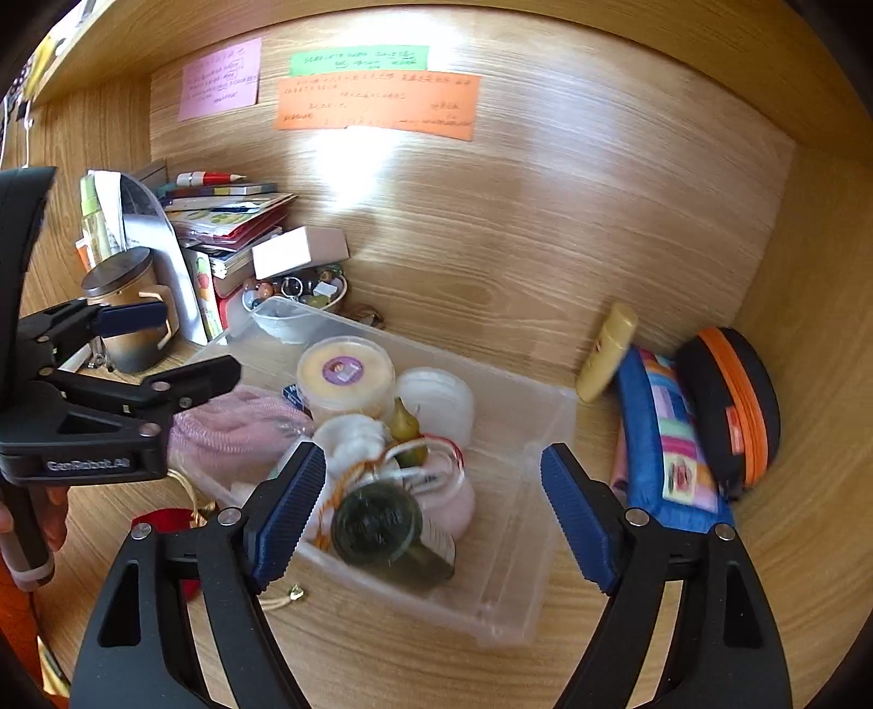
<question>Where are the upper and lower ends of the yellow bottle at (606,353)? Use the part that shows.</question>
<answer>(628,305) and (582,401)</answer>
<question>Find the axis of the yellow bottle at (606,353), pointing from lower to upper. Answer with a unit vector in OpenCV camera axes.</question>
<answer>(0.13, -0.79, -0.60)</answer>
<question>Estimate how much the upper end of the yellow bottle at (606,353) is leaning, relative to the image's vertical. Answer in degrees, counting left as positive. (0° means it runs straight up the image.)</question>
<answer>-26</answer>
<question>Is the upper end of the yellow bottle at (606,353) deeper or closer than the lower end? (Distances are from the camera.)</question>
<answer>Closer</answer>
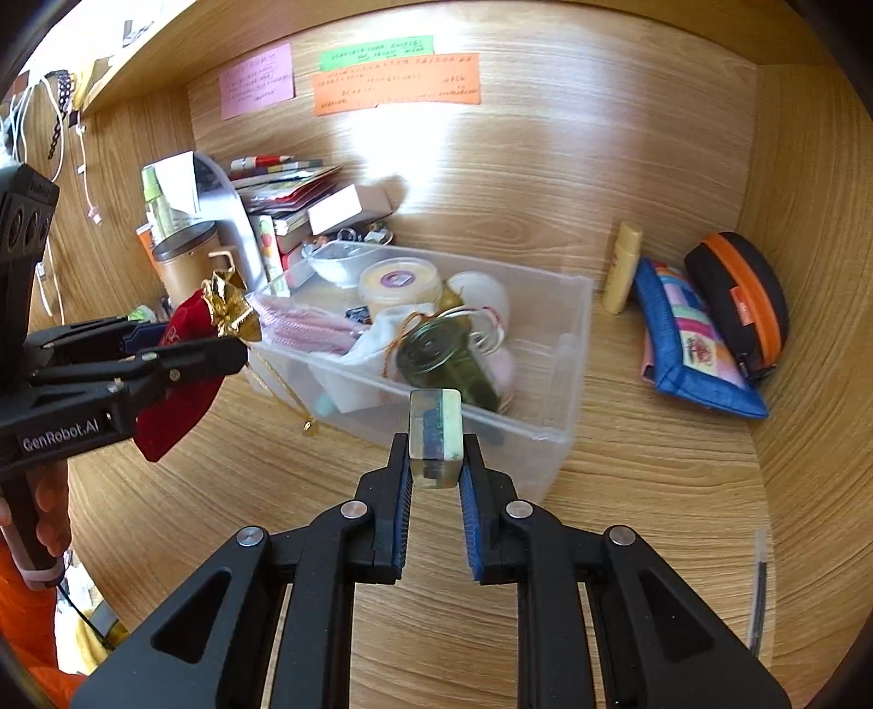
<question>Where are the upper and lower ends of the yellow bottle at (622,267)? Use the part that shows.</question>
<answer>(633,222) and (609,312)</answer>
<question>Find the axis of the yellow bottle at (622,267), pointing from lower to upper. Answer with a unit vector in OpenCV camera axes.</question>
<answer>(-0.03, -0.75, -0.67)</answer>
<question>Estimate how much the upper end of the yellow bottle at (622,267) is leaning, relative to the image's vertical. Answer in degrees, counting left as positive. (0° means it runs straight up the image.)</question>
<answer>-15</answer>
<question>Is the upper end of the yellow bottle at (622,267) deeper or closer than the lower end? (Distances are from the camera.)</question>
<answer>Closer</answer>
